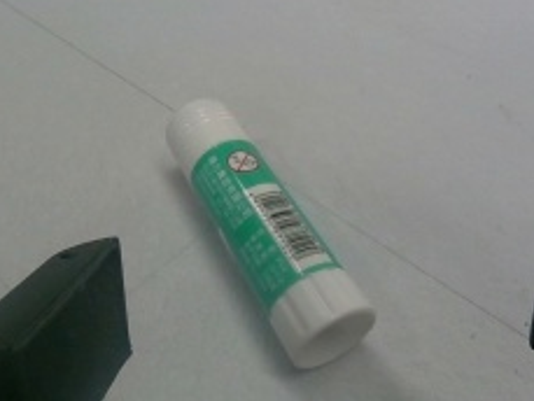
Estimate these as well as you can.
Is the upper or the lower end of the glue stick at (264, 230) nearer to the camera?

lower

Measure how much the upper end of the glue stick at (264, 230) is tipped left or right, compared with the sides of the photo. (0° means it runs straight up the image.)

left by 34 deg

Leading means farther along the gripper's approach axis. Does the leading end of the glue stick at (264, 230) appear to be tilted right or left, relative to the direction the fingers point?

left

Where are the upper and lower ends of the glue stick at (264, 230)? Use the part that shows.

(182, 107) and (346, 352)

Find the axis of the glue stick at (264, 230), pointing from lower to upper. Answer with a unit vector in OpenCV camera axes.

(-0.47, -0.66, 0.59)

